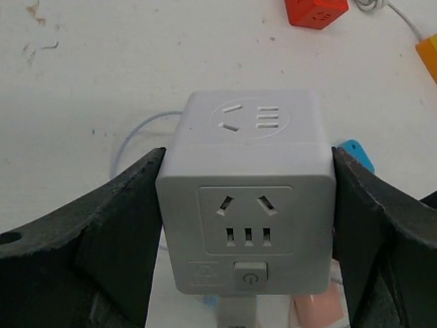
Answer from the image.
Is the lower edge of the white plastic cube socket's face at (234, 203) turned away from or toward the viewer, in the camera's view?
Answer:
Away.
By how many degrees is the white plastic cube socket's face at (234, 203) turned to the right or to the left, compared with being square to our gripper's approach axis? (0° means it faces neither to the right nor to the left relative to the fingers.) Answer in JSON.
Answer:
{"direction": "none", "degrees": 0}
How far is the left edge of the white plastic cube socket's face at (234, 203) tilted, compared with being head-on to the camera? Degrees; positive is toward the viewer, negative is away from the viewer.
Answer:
-5
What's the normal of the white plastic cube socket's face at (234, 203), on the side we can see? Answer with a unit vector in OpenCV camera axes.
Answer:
x=-0.11, y=0.53, z=-0.84
